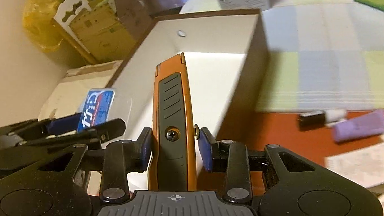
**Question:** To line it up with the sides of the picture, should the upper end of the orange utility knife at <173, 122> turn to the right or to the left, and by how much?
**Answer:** Turn it right by 1 deg

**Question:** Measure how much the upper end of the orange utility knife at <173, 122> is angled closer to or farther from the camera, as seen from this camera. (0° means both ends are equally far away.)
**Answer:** Farther by 30 deg

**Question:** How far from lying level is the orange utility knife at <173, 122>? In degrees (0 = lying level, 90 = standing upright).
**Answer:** 5 deg

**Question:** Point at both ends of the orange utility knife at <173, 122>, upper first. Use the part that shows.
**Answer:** <172, 53> and <174, 191>

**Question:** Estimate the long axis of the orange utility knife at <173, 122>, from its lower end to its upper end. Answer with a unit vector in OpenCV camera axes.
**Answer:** (-0.06, -0.86, 0.50)

